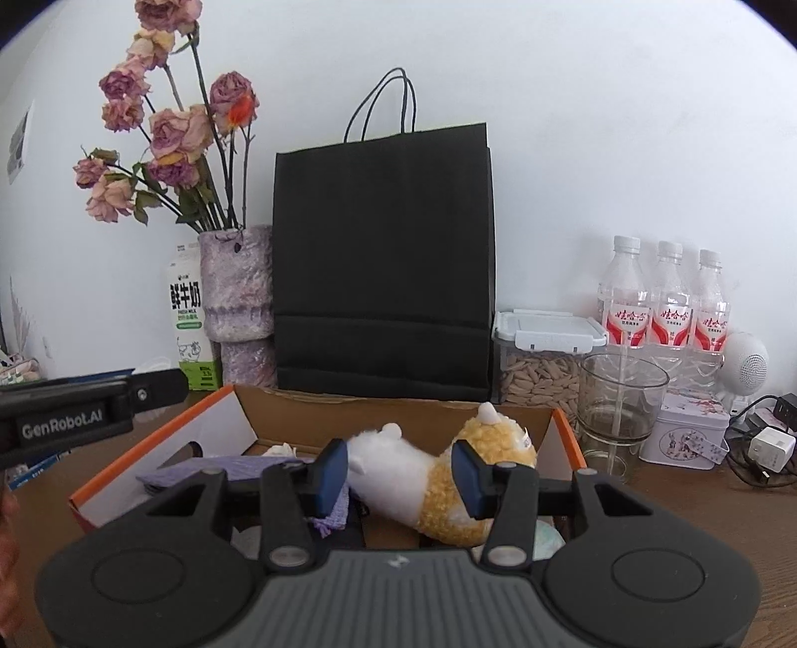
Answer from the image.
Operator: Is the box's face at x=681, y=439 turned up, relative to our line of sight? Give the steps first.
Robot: Normal (right, down, forward): [-0.46, 0.19, -0.86]
Result: No
